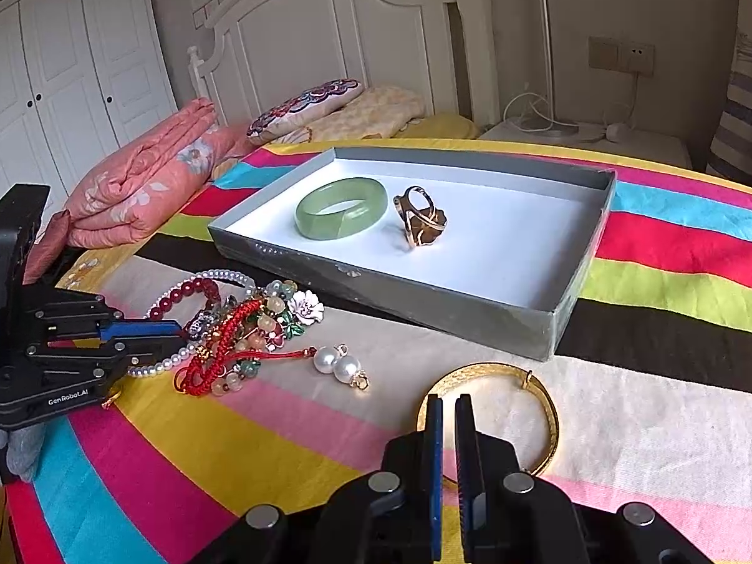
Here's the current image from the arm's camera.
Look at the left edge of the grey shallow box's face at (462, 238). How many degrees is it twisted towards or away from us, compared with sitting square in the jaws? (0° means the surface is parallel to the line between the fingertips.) 7 degrees away
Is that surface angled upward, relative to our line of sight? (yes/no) yes
